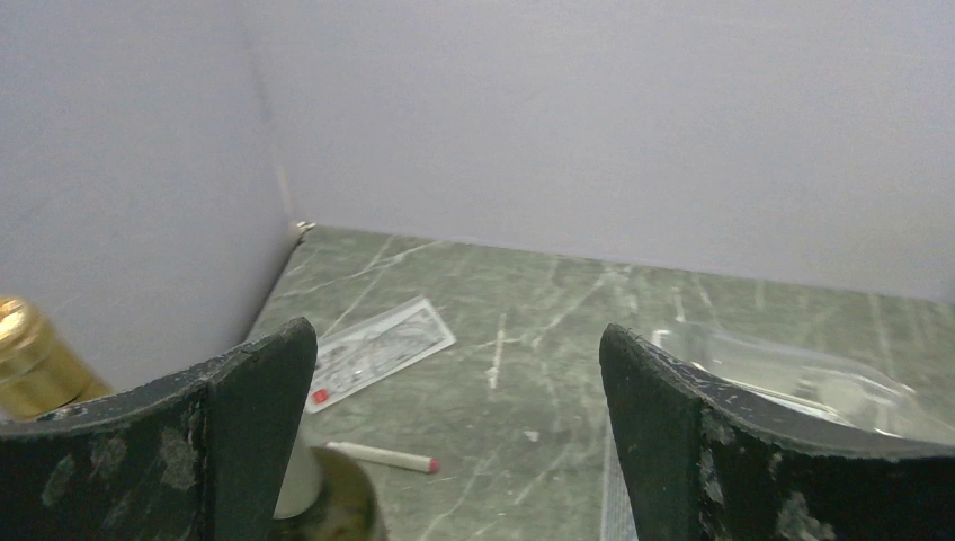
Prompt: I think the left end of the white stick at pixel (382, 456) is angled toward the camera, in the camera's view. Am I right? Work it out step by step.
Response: Ends: left (324, 444); right (438, 467)
Axis, right to left (right, down, forward): x=-0.98, y=-0.15, z=0.09
Result: no

